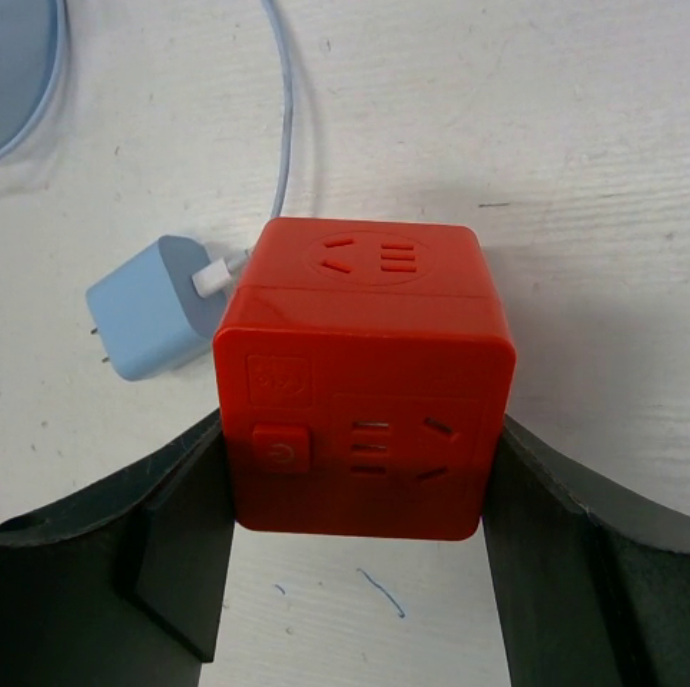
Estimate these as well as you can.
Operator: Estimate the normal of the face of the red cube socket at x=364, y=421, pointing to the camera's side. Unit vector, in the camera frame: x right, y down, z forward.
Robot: [-0.06, 0.50, -0.86]
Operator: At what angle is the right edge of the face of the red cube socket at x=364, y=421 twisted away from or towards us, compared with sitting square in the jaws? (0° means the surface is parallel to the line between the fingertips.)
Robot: towards us by 2 degrees
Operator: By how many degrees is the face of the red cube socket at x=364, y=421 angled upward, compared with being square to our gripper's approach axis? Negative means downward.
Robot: 19
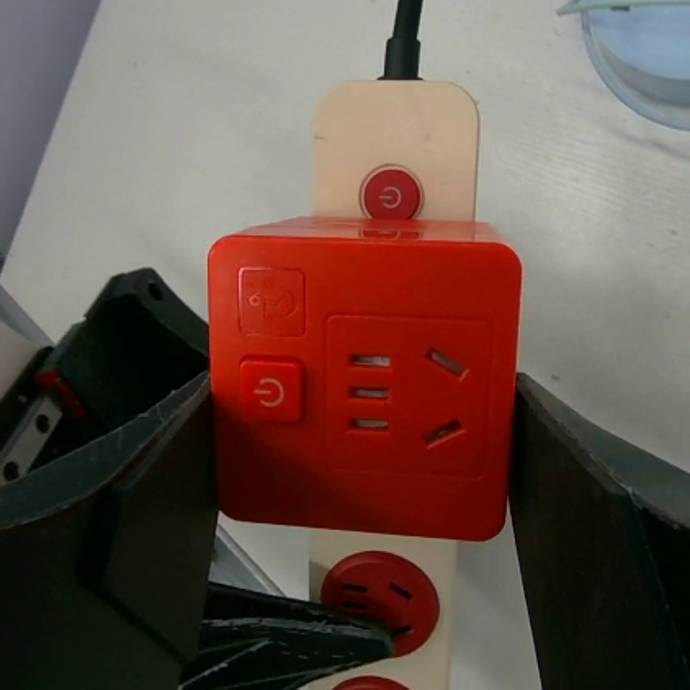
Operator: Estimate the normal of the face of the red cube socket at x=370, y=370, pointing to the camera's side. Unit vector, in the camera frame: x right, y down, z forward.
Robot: [-0.17, 0.27, -0.95]
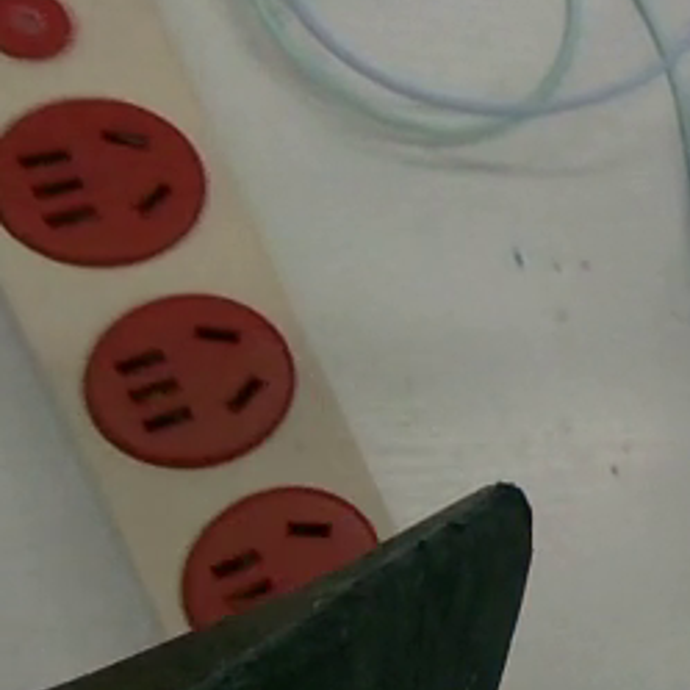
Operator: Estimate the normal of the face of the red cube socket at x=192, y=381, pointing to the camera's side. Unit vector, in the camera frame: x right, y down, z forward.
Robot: [0.17, -0.23, -0.96]
